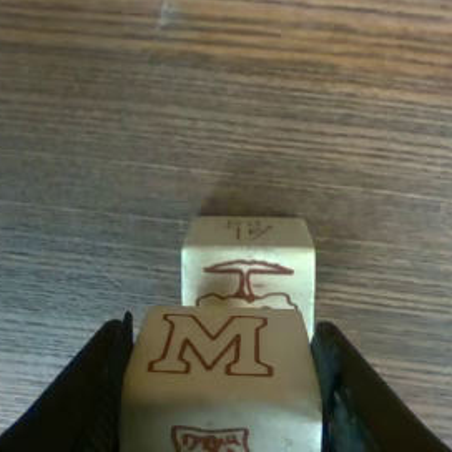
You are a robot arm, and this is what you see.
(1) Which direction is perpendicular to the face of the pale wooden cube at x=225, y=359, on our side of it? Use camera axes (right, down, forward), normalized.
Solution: [0.01, -0.88, -0.48]
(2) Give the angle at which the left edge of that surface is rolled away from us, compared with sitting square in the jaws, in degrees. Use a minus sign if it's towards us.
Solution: 0
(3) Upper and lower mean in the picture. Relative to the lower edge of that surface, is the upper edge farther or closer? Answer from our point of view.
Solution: Farther.
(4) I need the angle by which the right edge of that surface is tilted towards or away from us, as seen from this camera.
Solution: 1° away from us.
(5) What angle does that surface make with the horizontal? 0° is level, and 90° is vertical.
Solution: 77°.
